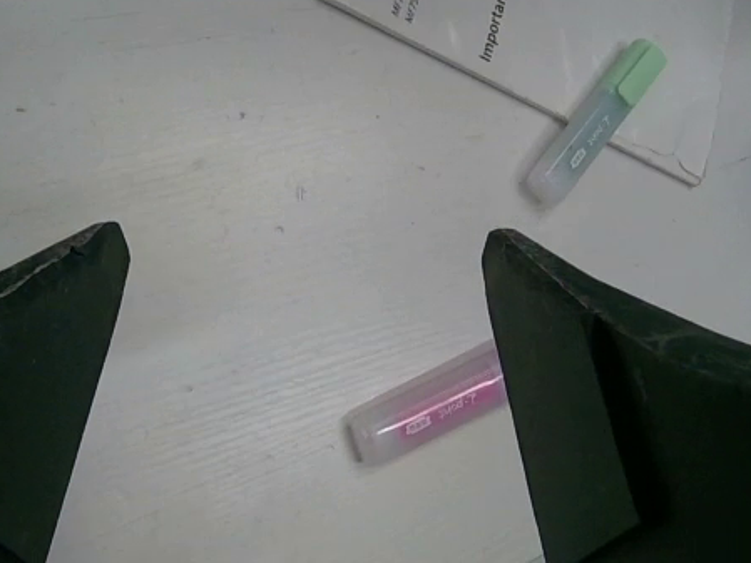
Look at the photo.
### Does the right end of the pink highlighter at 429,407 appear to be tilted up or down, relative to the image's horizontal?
Up

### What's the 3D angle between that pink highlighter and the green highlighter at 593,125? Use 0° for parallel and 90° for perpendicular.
28 degrees

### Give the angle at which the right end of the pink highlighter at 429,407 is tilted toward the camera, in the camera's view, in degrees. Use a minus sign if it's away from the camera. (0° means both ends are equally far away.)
-19

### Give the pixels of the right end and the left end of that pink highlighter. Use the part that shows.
507,368 and 351,445

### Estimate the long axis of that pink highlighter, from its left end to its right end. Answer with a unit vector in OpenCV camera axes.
x=0.87, y=-0.36, z=0.32

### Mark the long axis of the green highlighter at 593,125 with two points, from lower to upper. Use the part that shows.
536,200 and 655,44

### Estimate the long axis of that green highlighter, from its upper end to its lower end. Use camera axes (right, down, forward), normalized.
x=-0.63, y=0.75, z=-0.18

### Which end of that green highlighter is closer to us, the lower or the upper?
The lower end

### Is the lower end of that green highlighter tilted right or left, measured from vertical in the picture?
Left

